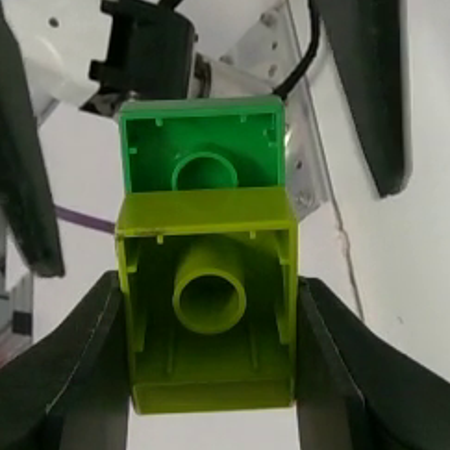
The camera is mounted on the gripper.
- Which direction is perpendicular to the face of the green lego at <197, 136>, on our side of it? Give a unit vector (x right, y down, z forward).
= x=-0.01, y=0.40, z=-0.92
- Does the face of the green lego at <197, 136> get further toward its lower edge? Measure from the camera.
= yes
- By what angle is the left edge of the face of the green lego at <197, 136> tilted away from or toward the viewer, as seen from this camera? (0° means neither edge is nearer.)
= away from the viewer by 3 deg
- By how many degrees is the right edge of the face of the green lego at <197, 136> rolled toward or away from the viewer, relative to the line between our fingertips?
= toward the viewer by 1 deg
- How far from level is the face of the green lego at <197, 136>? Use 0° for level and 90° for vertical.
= 64 deg
